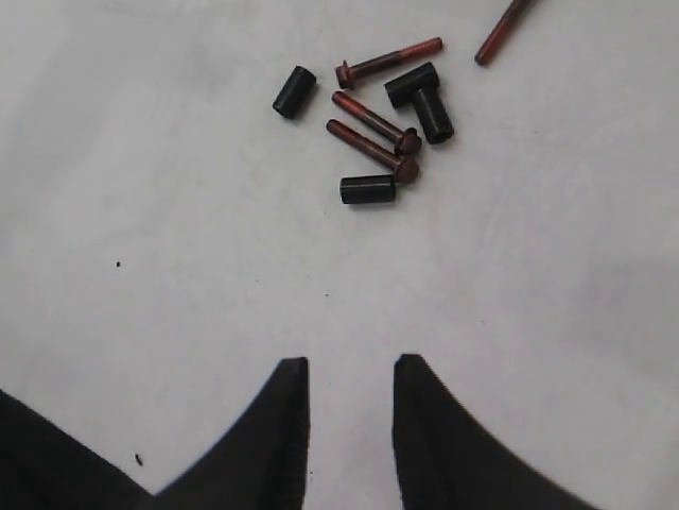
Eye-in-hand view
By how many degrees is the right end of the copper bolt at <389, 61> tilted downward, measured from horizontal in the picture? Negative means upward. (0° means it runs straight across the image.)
-19
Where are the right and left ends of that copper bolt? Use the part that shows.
<442, 42> and <337, 79>
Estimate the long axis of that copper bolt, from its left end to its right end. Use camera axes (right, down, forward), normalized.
[0.95, -0.28, -0.17]
